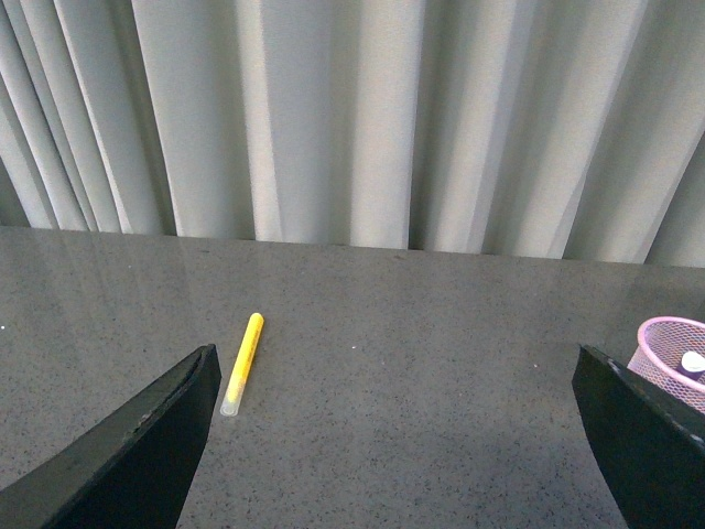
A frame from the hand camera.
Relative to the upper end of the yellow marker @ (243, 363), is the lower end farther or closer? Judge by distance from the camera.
closer

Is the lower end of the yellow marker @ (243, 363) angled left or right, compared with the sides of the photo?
left

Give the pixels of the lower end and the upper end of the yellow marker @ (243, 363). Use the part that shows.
(226, 415) and (259, 313)

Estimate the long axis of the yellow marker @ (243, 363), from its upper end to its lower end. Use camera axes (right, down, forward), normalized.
(-0.03, 0.55, -0.83)

